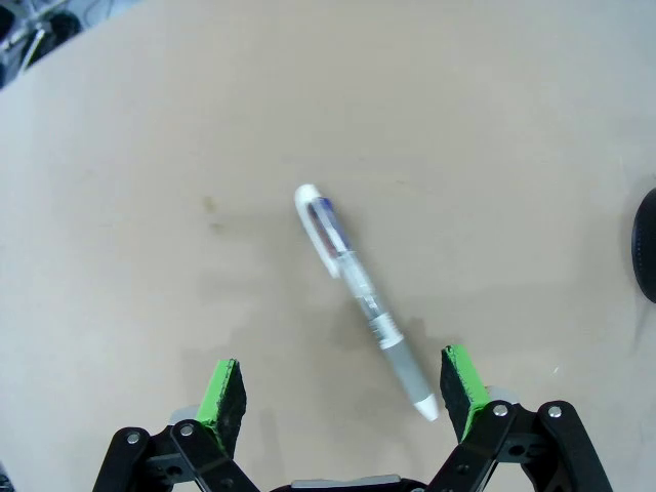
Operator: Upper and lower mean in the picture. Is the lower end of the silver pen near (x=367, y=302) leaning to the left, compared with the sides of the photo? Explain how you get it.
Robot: Ends: lower (x=435, y=418); upper (x=299, y=187)
Result: no
